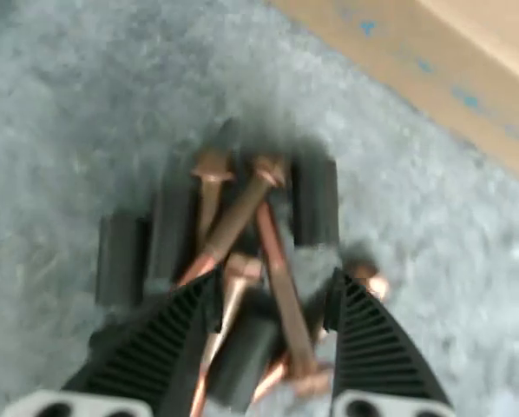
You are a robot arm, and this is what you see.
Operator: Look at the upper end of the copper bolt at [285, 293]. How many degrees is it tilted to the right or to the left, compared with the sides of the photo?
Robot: to the left by 15 degrees
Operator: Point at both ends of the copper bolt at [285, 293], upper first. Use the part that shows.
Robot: [260, 203] and [313, 395]
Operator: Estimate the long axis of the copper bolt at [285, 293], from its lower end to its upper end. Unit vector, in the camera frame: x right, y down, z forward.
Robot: x=-0.25, y=-0.94, z=0.25
